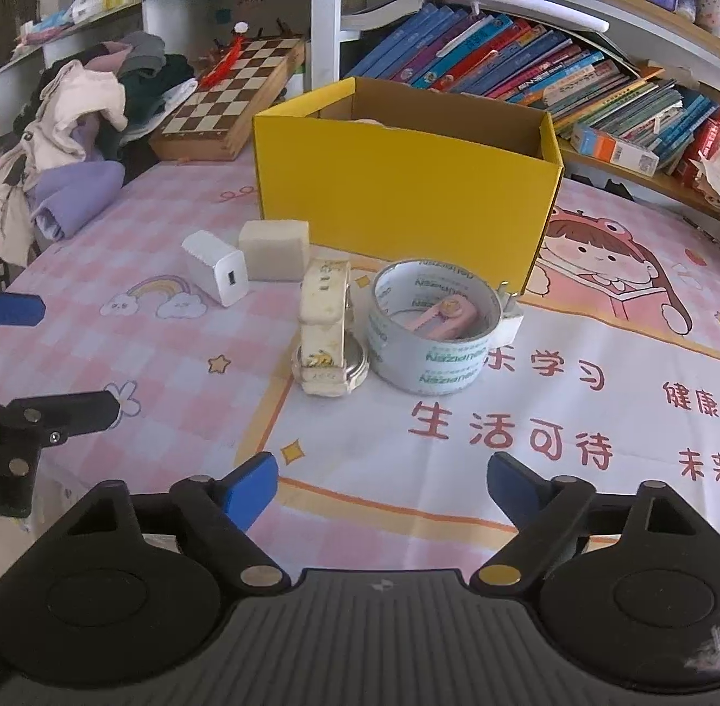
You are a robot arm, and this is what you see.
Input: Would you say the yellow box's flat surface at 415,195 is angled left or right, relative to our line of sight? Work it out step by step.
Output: Normal (right, down, forward): [-0.35, 0.70, -0.62]
Result: left
